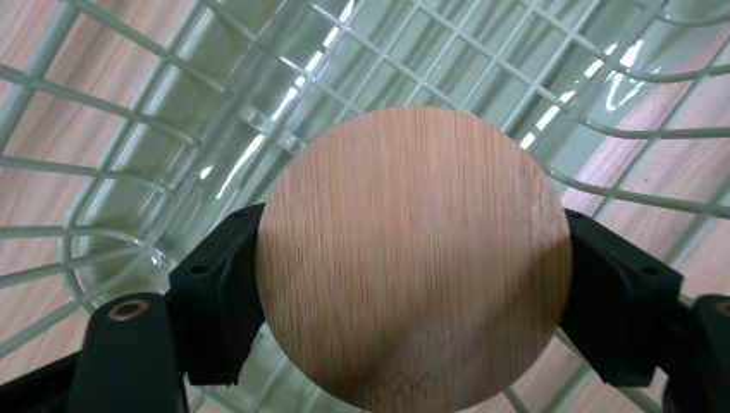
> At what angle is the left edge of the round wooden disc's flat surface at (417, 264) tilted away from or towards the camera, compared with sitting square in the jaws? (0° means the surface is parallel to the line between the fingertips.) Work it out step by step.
Normal (right, down, forward): x=-0.05, y=0.06, z=-1.00
Line between the fingertips: x=1.00, y=0.00, z=0.00
Result: 3 degrees away.
